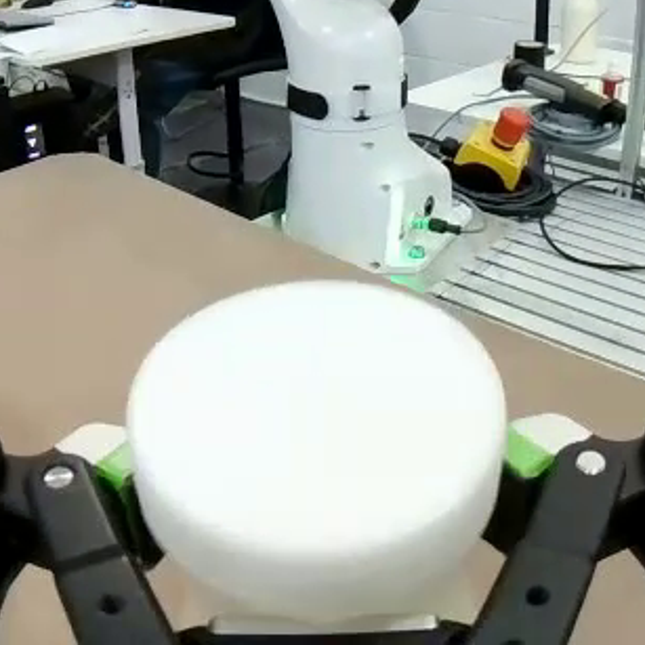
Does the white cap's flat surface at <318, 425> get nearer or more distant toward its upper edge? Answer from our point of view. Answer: more distant
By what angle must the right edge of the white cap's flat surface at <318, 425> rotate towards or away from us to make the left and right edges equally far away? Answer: turn it 7 deg away from us
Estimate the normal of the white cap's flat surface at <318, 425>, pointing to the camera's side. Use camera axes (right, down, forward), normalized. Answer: [-0.08, -0.77, -0.64]
